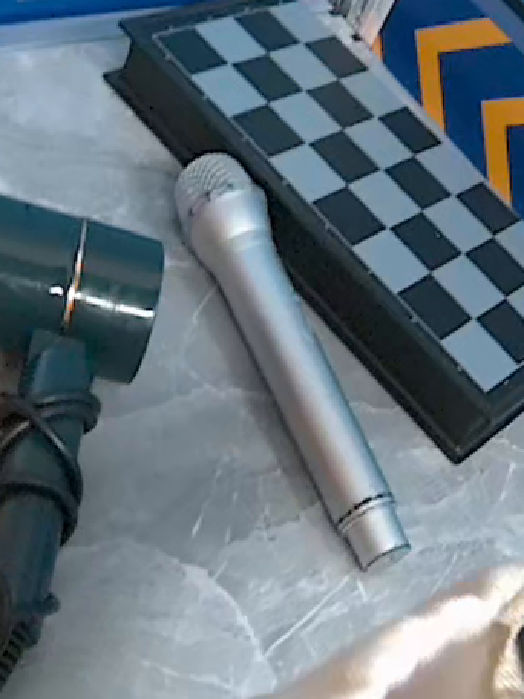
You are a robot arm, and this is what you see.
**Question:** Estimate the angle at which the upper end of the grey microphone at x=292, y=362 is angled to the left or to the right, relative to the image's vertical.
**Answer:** 25 degrees to the left

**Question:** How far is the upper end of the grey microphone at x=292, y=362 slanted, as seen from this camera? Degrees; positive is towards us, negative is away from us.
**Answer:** -25

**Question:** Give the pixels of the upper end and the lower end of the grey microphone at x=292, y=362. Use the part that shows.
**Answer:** x=196, y=159 and x=387, y=561

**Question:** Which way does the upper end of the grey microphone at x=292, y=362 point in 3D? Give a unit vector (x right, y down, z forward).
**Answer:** x=-0.40, y=-0.81, z=0.43

